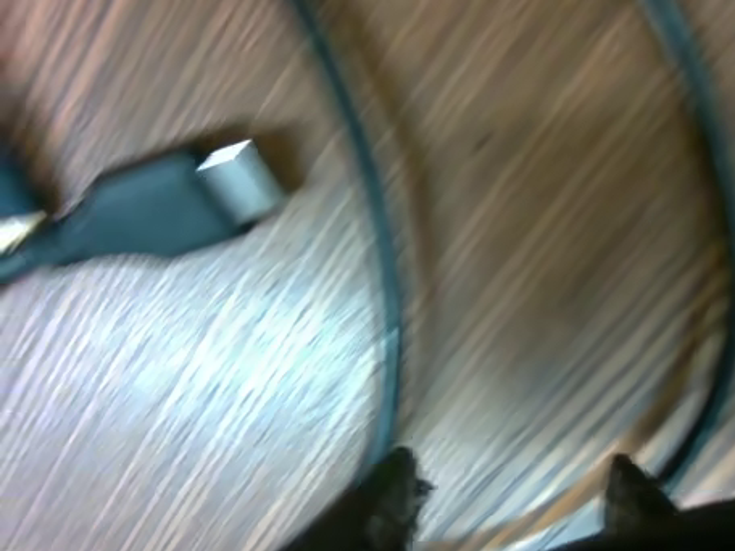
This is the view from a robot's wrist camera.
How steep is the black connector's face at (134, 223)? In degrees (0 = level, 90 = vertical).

13 deg

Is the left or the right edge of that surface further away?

The left edge

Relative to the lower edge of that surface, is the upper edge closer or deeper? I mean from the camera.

Closer

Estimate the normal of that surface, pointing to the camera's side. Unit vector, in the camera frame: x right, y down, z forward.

(-0.22, 0.45, -0.86)

